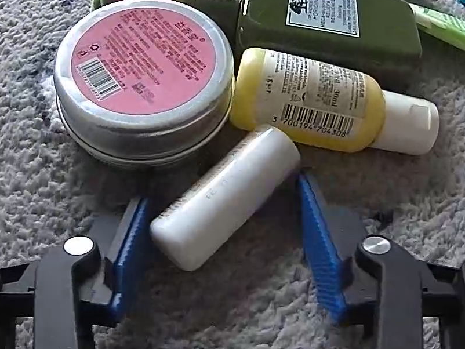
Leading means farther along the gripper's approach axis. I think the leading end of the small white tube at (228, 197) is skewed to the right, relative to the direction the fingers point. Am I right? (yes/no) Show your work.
Ends: upper (286, 134); lower (168, 258)
Axis, lower to upper (right, down, forward): (0.65, -0.67, 0.36)
Fingers: (-0.02, -0.49, 0.87)
Result: yes
